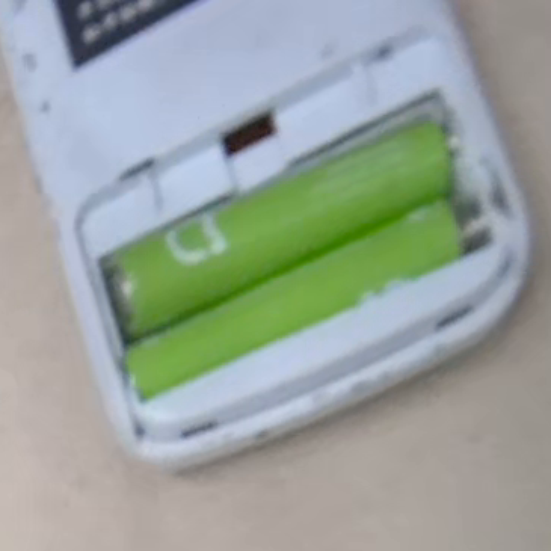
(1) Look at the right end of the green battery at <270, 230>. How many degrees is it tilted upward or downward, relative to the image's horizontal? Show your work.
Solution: Ends: right <450, 146>; left <113, 303>
Result: Upward by 25°
